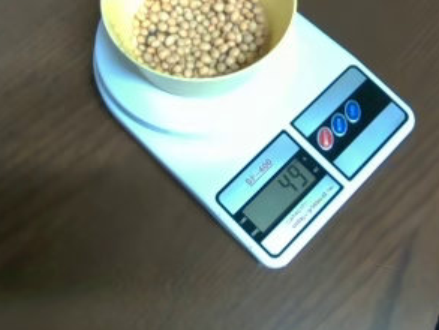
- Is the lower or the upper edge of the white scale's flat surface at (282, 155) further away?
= Upper
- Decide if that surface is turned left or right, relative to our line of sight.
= Right
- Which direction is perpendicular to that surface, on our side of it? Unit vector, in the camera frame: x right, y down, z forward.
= [0.08, -0.27, -0.96]
